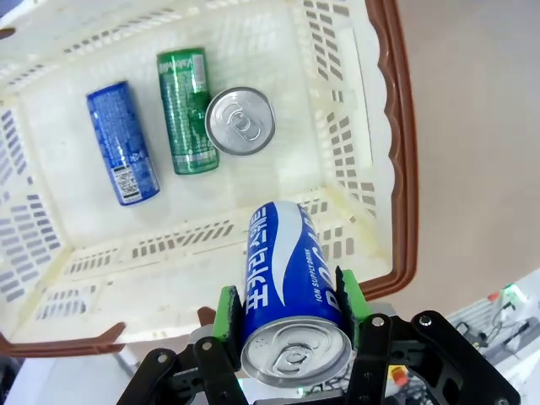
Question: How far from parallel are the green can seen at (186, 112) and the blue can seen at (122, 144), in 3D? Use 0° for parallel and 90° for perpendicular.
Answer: 5°.

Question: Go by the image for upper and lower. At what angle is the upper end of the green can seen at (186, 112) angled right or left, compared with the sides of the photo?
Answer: 7° left.

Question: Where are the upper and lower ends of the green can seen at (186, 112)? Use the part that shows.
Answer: (179, 49) and (195, 174)

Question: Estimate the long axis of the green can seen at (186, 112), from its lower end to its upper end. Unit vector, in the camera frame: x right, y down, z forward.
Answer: [-0.08, -0.93, -0.36]

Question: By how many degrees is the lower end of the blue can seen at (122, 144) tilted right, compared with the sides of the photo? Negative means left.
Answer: 14

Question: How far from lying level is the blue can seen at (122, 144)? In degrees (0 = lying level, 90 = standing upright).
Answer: 2°.

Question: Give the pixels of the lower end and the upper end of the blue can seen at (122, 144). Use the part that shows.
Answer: (139, 202) and (109, 85)

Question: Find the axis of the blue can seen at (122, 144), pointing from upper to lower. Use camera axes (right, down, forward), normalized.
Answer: [0.16, 0.92, 0.34]

